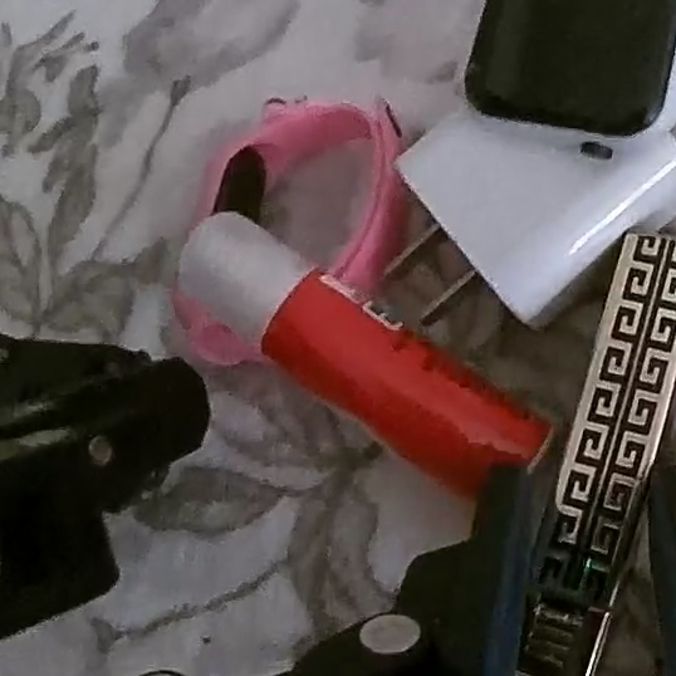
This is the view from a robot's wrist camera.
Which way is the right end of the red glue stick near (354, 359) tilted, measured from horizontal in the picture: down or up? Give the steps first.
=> Ends: right (526, 474); left (189, 236)
Result: Down.
